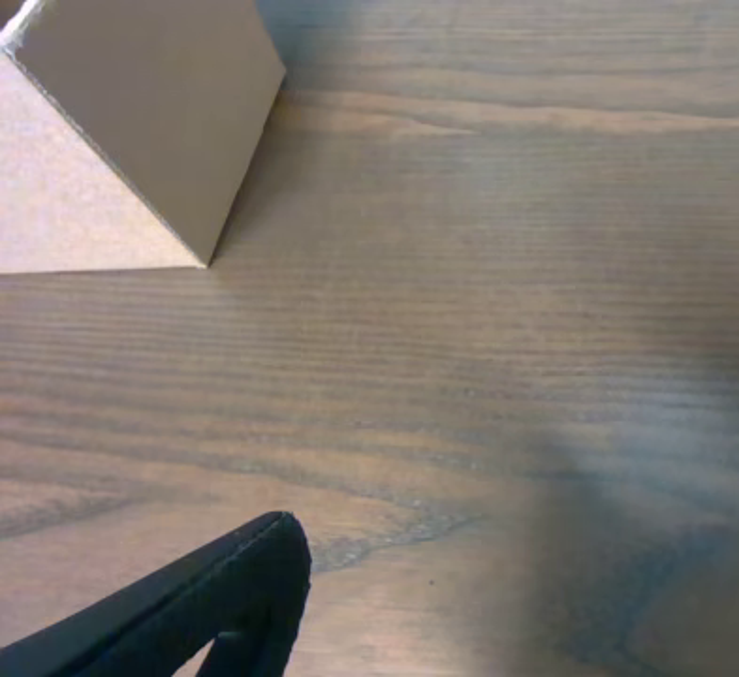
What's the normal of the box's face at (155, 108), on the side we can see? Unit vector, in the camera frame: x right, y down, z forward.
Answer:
x=0.94, y=-0.01, z=-0.33
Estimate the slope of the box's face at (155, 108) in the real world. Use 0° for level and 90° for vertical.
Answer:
88 degrees
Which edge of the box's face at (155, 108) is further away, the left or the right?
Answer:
the right edge
